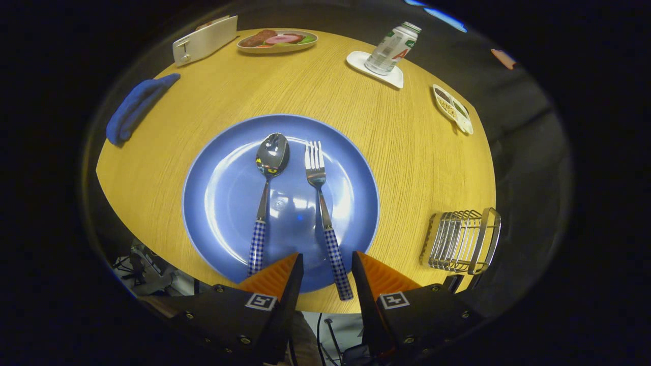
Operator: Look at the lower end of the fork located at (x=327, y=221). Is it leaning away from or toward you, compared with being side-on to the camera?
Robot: Toward me.
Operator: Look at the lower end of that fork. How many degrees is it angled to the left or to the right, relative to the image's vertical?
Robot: To the right by 13 degrees.
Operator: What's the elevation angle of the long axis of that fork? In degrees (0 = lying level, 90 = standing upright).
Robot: 14 degrees.
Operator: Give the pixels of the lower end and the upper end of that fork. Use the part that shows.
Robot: (x=346, y=300) and (x=309, y=142)
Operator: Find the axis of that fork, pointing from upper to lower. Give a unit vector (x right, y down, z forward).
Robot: [0.19, 0.89, -0.41]
